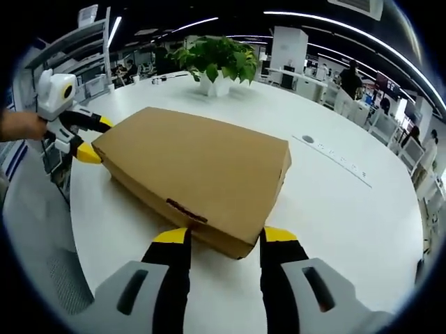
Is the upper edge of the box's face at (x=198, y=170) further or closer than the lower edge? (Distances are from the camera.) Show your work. Normal (right, down, forward): (0.01, -0.70, -0.71)
Result: further
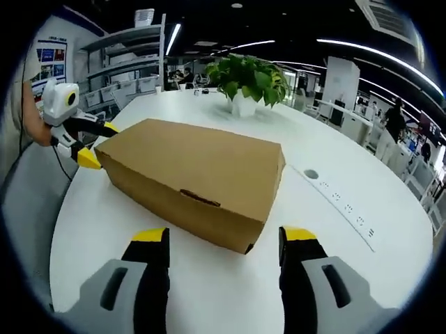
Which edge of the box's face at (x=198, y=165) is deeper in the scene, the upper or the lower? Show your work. Normal (right, down, forward): (0.03, -0.79, -0.61)
Result: upper
